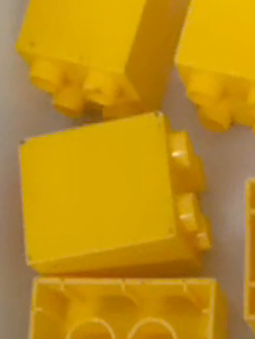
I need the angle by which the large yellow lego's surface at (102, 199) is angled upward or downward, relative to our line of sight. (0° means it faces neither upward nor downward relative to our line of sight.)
up by 18 degrees
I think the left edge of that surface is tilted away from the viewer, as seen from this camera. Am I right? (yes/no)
yes
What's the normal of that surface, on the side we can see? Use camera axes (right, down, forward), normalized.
(-0.29, -0.32, -0.90)
